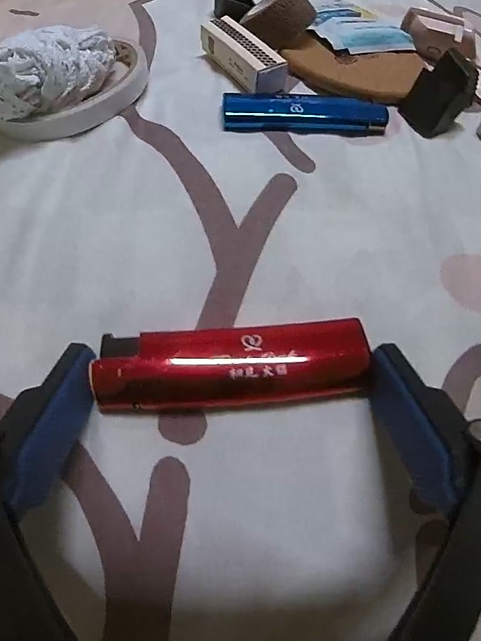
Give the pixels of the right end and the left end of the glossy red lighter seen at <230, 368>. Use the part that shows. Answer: <369, 350> and <89, 375>
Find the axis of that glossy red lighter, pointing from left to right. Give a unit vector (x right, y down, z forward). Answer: (0.99, -0.08, 0.12)
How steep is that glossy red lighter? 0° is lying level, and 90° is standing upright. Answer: 0°
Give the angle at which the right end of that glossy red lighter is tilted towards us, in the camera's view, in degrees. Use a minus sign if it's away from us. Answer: -5
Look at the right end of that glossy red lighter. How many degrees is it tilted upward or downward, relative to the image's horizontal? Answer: 5° up
